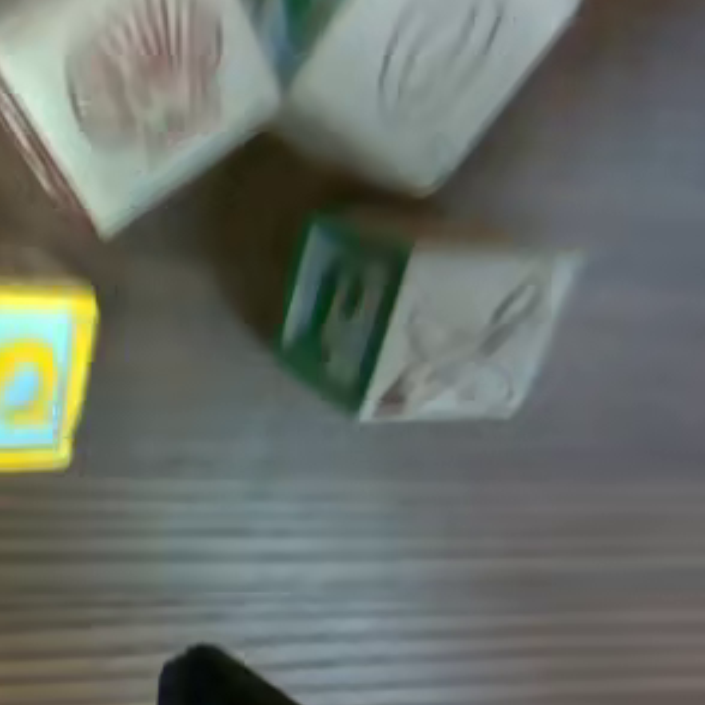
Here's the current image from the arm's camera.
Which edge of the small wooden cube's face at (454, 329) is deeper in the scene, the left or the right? the right edge
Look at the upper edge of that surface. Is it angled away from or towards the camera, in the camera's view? towards the camera
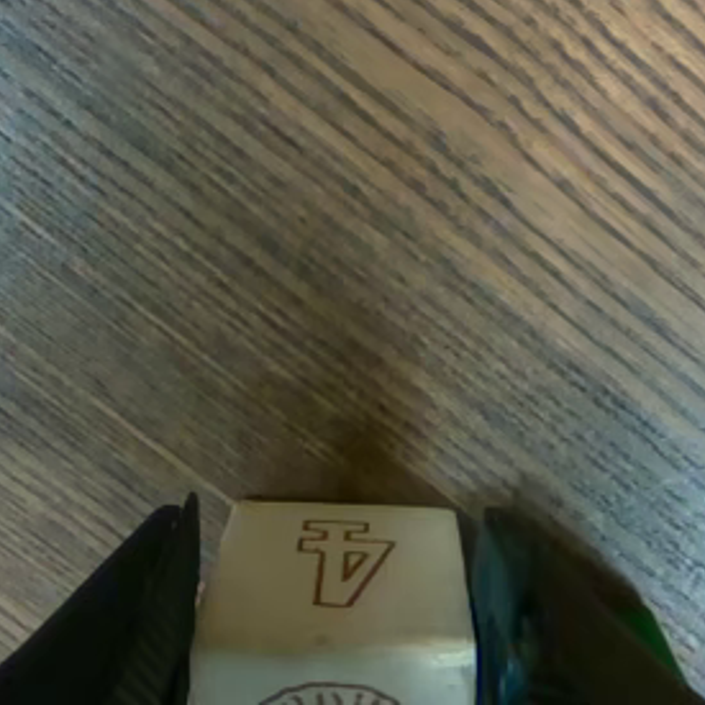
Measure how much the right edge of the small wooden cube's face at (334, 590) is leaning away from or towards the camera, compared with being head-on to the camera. towards the camera by 1°
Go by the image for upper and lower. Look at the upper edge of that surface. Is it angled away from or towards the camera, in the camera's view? away from the camera
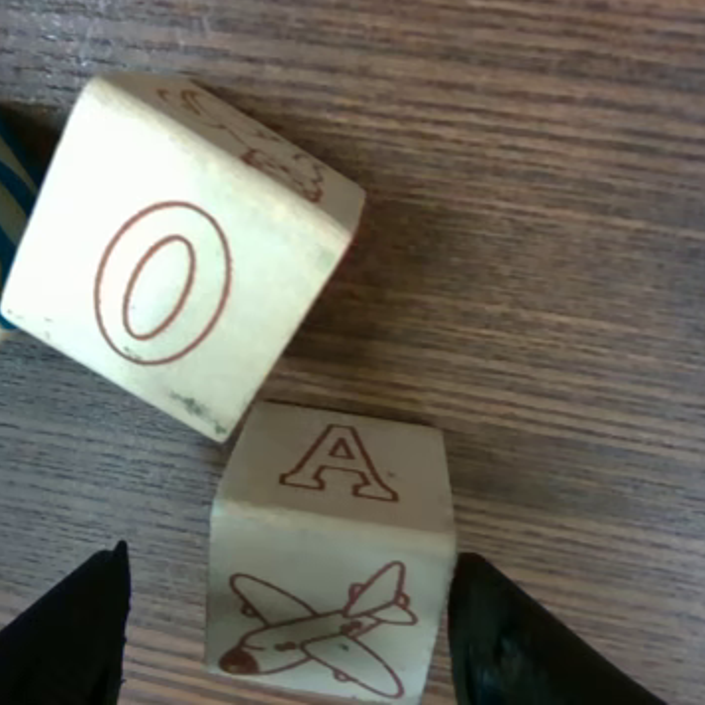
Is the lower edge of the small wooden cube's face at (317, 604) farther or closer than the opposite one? farther
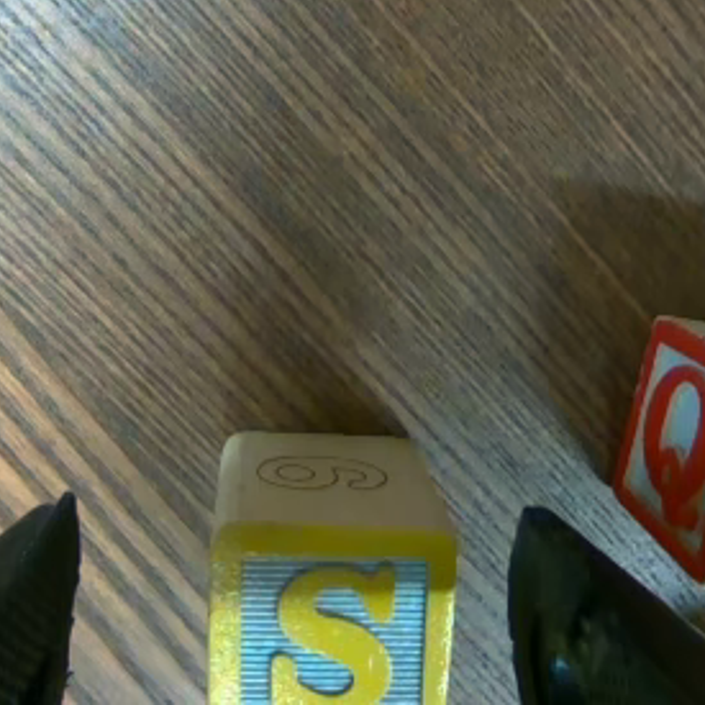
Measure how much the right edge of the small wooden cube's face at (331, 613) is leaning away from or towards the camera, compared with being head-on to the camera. away from the camera by 3°
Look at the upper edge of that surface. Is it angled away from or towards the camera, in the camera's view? towards the camera
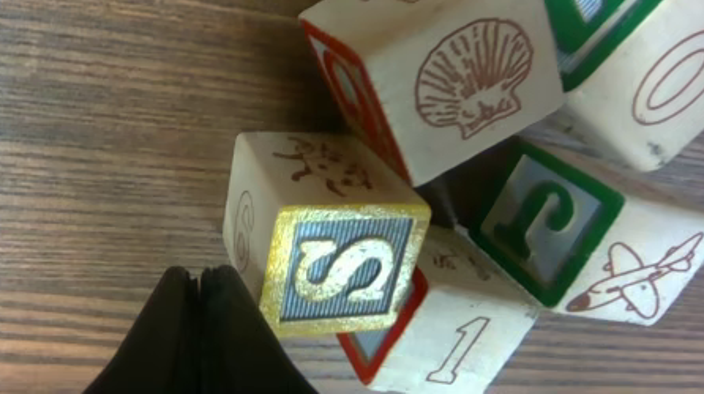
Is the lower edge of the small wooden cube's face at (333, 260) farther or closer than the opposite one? farther
